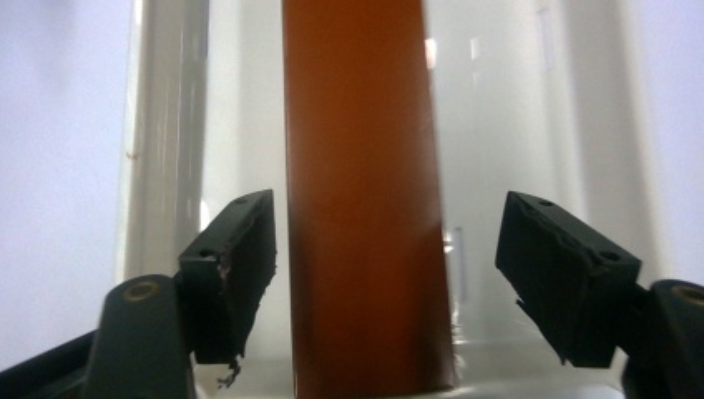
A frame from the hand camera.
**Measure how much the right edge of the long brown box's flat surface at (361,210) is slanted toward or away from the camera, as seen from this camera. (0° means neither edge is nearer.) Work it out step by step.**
Normal (right, down, forward): x=0.05, y=-0.13, z=-0.99
Result: 5 deg away from the camera

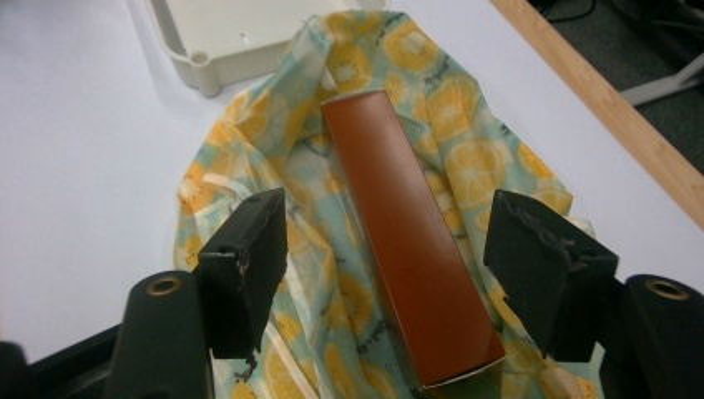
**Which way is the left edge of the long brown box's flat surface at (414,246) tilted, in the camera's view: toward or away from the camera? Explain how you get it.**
Normal (right, down, forward): x=0.08, y=-0.43, z=-0.90
Result: toward the camera

